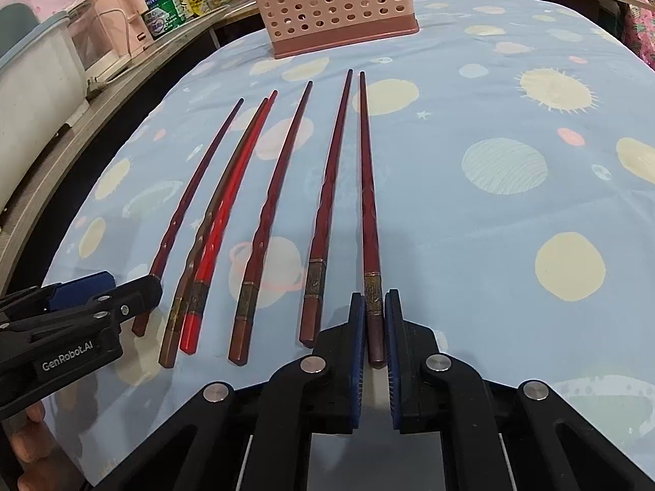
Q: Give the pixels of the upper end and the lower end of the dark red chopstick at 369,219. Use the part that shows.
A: 361,71 and 379,367
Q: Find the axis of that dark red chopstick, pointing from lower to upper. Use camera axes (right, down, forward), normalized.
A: [0.03, -0.82, 0.57]
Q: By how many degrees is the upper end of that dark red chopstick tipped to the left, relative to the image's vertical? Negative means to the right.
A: 3
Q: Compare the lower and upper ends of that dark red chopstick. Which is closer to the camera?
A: The lower end
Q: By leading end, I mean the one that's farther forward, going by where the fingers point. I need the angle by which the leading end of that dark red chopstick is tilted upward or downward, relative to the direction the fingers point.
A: 37° upward
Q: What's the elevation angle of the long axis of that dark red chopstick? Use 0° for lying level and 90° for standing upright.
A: 0°
